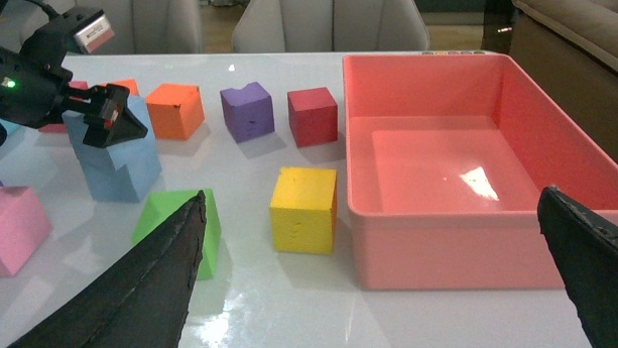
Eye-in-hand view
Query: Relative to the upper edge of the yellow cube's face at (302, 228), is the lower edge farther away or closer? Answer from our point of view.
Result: Farther away
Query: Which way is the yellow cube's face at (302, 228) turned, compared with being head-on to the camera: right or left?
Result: Left
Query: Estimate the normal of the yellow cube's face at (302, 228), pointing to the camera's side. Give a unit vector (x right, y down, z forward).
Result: x=-0.13, y=0.63, z=-0.76
